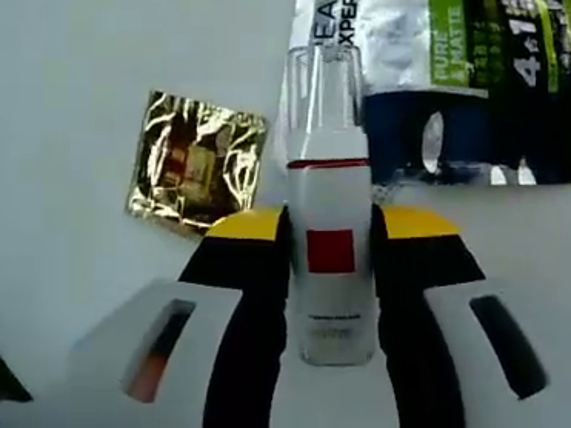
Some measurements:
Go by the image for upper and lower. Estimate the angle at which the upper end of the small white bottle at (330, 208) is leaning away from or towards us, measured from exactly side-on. Towards by 5°
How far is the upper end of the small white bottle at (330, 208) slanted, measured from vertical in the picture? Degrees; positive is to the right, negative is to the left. -2
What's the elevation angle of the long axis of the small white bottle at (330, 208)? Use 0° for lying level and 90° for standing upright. 3°
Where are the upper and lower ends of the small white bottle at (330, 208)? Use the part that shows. (324, 46) and (336, 365)
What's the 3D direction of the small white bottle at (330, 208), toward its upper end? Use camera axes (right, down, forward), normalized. (-0.02, -1.00, -0.08)
